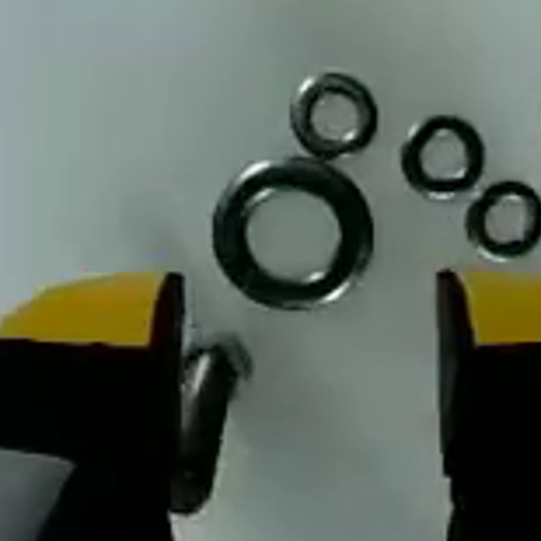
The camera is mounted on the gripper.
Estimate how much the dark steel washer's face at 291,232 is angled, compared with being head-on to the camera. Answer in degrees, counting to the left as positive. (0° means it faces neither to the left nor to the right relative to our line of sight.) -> 0
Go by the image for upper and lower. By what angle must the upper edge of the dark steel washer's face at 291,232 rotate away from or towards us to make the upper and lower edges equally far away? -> turn it 12 deg away from us
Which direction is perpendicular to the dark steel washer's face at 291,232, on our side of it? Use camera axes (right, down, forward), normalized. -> x=-0.02, y=0.25, z=-0.97
